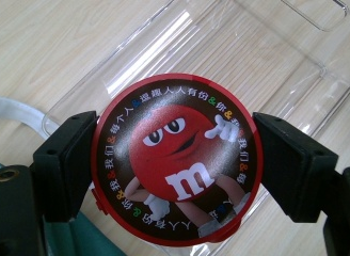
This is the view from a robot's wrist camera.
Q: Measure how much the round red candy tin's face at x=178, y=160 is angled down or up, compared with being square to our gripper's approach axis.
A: 27 deg up
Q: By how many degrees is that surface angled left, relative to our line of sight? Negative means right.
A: -4
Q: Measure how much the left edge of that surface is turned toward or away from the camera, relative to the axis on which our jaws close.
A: 1 deg away
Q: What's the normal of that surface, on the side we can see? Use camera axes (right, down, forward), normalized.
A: [0.06, -0.16, -0.99]
